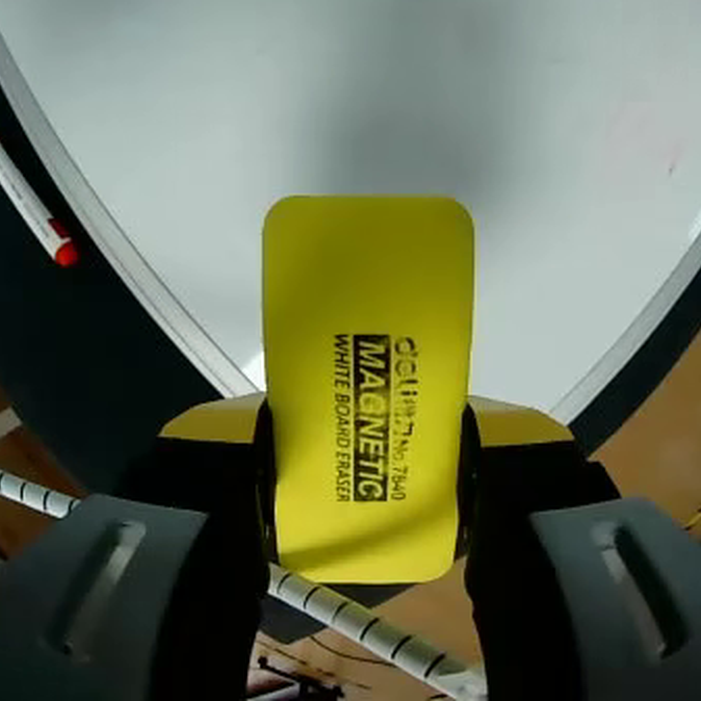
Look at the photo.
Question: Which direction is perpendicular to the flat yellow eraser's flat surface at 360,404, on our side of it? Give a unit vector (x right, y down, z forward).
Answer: [-0.01, 0.19, -0.98]

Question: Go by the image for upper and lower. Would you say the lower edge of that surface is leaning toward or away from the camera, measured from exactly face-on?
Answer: Away from the camera

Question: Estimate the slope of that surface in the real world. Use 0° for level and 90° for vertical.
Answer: 7°

